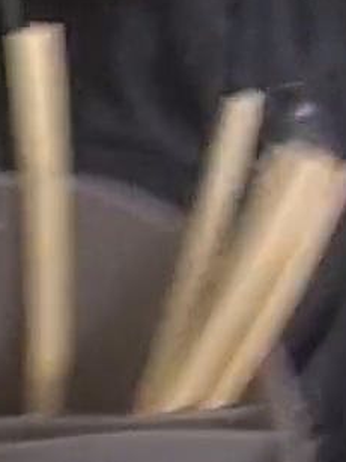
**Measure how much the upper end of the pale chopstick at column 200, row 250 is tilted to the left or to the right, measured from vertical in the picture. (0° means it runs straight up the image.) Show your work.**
Ends: upper column 250, row 87; lower column 139, row 410
Result: Right by 19 degrees

